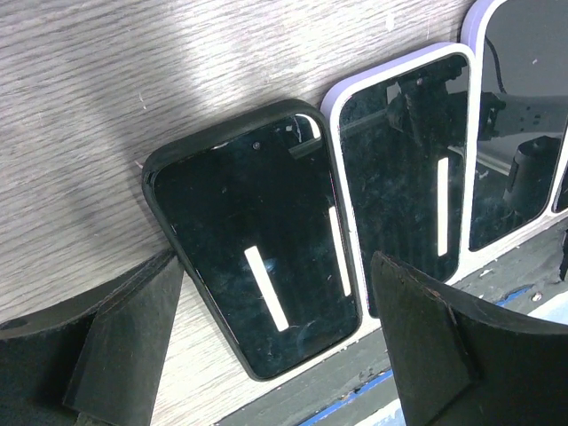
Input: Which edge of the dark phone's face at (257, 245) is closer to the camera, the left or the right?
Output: left
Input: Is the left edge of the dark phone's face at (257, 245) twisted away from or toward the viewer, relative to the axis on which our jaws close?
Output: toward
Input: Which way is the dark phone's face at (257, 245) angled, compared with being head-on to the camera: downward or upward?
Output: down
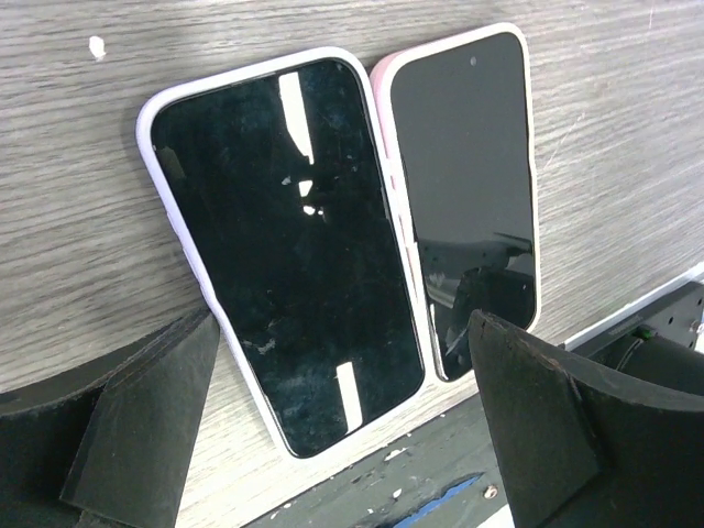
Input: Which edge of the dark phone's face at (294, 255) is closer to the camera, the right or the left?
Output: left
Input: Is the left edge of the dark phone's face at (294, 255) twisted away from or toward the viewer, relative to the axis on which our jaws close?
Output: toward
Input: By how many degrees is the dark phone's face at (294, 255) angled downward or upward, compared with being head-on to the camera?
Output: down by 17 deg
